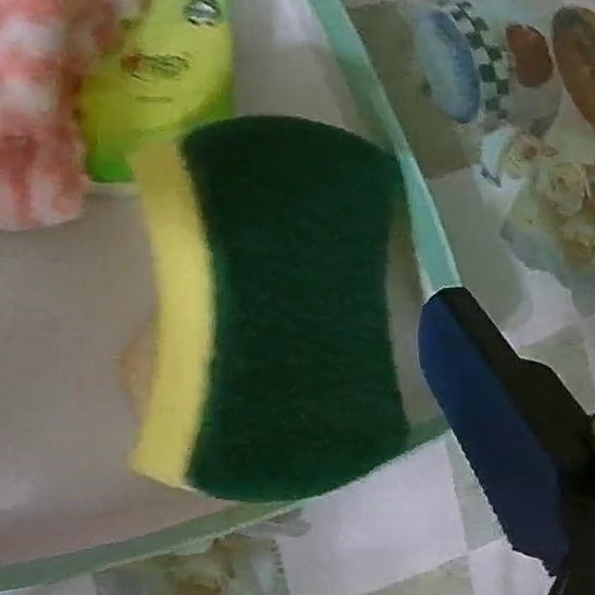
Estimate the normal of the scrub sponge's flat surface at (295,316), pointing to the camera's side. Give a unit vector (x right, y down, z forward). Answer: [0.62, -0.02, -0.79]
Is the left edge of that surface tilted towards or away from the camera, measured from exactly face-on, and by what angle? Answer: towards the camera by 38 degrees
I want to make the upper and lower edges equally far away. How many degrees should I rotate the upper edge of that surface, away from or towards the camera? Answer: 0 degrees
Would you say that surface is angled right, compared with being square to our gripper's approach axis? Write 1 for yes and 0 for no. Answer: 1
